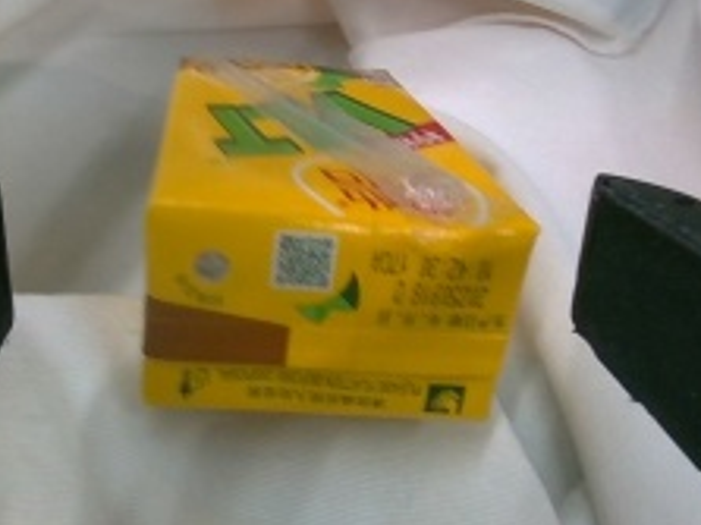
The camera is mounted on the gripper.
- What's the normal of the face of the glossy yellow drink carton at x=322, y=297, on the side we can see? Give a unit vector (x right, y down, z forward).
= [0.16, 0.47, -0.87]
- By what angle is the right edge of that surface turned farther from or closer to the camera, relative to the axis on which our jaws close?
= 0°
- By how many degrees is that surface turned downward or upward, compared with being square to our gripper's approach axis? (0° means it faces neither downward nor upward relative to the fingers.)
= 1° downward
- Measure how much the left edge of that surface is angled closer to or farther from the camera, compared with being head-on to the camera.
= 8° closer to the camera
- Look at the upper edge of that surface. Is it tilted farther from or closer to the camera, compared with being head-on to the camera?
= closer to the camera
